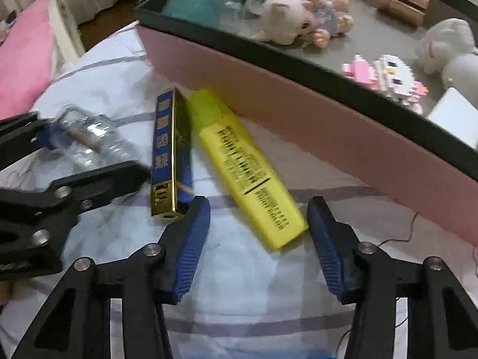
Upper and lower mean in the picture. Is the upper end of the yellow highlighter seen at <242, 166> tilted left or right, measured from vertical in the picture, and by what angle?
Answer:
34 degrees left
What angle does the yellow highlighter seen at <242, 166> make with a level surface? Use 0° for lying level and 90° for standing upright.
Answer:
3 degrees
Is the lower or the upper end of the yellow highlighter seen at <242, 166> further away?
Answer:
Upper
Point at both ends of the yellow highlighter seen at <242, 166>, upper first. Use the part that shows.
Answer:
<194, 92> and <292, 240>
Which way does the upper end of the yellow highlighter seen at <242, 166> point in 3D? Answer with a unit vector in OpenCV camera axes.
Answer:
x=-0.51, y=-0.79, z=0.32
